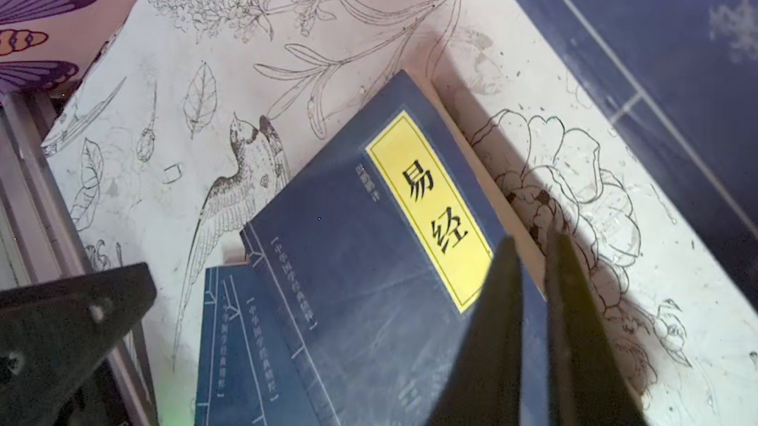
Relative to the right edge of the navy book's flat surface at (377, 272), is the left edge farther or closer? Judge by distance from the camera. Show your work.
Normal (right, down, forward): (-0.52, 0.11, -0.85)
Result: Farther.
